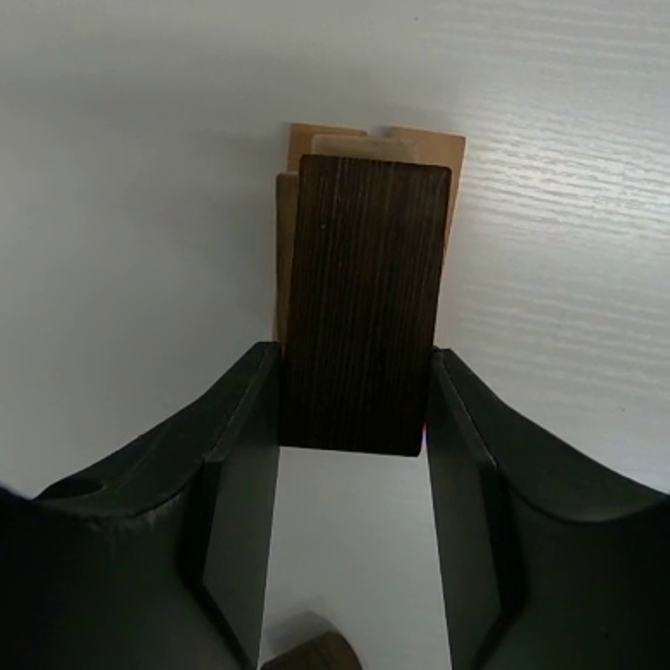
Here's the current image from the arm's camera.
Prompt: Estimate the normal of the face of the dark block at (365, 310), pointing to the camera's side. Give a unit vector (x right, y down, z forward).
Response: x=-0.07, y=0.21, z=-0.98

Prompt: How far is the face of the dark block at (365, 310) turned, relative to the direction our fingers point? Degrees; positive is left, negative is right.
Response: 3

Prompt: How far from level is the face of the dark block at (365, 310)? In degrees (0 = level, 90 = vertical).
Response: 3 degrees

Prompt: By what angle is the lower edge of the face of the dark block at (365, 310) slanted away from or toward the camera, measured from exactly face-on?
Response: away by 10 degrees

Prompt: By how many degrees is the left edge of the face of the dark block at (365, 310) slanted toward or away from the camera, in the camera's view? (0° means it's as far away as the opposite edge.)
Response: away by 1 degree

